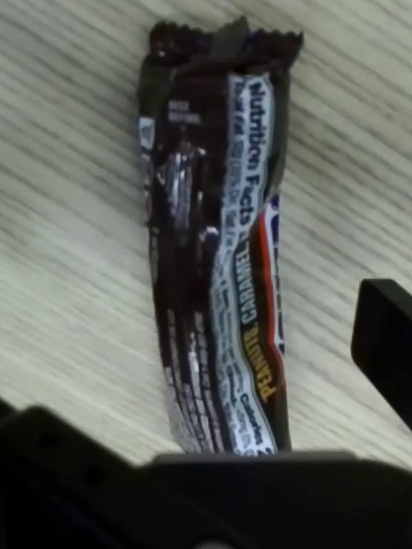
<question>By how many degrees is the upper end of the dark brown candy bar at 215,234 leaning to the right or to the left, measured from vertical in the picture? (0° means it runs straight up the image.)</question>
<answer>2 degrees left</answer>
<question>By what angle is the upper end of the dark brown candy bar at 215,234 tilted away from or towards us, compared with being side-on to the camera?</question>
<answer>28 degrees towards</answer>
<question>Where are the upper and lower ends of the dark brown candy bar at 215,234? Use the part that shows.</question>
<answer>208,15 and 223,454</answer>
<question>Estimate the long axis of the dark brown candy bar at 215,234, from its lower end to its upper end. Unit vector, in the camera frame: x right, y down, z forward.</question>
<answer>x=-0.03, y=-0.88, z=-0.48</answer>
